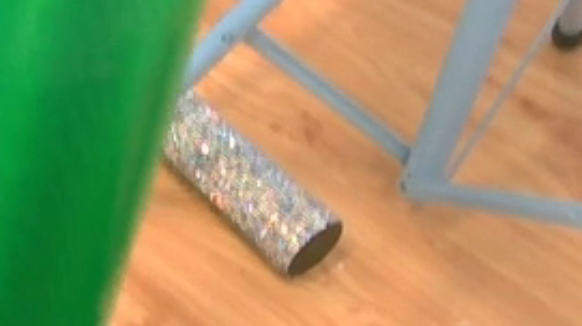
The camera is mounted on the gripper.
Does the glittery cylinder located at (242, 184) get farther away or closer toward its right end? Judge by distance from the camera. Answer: closer
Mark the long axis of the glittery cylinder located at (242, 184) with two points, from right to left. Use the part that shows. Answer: (320, 260) and (167, 110)
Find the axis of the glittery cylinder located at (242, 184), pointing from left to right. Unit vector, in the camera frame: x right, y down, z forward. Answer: x=0.66, y=0.64, z=-0.38
